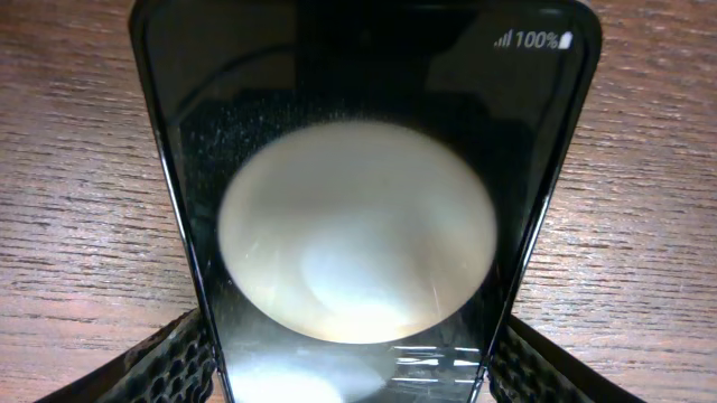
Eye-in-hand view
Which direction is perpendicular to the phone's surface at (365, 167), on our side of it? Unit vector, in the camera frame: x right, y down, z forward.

x=-0.01, y=0.44, z=-0.90

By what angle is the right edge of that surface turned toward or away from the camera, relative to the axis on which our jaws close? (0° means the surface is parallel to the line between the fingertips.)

0 degrees

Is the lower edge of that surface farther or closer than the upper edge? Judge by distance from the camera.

Farther

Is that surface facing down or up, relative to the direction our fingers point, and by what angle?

0 degrees

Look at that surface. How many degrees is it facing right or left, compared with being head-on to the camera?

0 degrees

